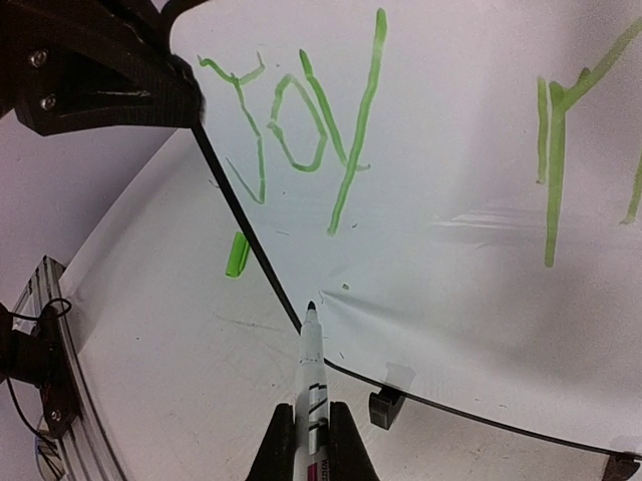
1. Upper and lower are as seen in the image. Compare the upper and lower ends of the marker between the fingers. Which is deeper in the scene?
Upper.
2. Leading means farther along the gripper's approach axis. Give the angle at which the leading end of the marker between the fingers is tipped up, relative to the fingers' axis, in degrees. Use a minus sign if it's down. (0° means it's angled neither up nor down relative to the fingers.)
0
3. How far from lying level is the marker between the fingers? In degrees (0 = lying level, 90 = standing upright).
31 deg.
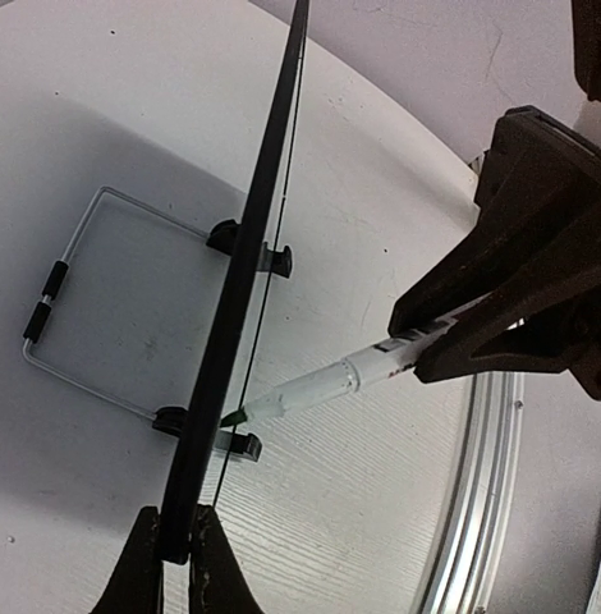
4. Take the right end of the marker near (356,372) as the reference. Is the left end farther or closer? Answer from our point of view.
Closer.
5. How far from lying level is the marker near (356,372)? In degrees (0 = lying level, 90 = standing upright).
25 deg.
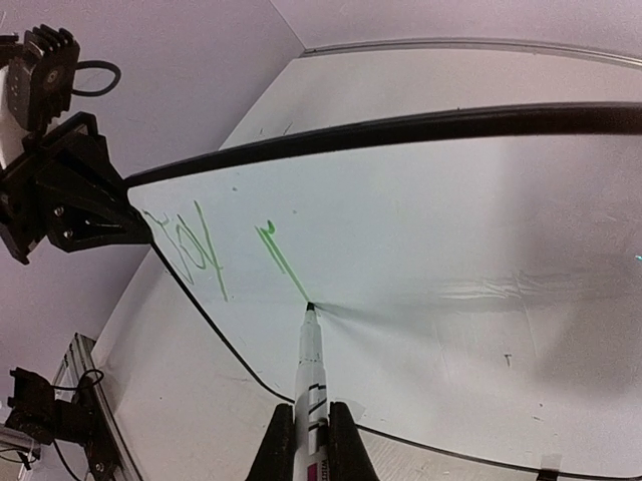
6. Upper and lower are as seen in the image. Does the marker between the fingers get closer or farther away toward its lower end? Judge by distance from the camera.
Closer.
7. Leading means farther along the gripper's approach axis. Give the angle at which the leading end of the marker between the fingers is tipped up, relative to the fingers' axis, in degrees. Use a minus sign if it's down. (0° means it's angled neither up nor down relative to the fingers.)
-7
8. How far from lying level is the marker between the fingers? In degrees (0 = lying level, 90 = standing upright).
31 deg.
